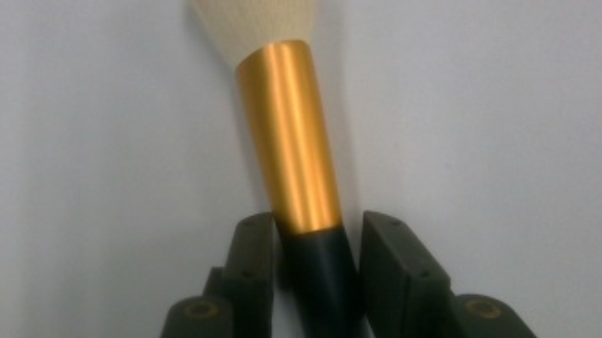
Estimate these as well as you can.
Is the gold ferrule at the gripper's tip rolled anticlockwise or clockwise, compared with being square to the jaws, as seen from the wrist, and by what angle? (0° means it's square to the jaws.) 13 deg anticlockwise
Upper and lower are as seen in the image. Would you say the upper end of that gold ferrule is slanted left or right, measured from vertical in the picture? left
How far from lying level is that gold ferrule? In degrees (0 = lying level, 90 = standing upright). 7 deg
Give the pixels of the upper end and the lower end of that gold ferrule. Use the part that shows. x=270, y=43 and x=309, y=231
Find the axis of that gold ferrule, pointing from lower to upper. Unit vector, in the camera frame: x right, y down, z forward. x=-0.21, y=-0.98, z=0.04
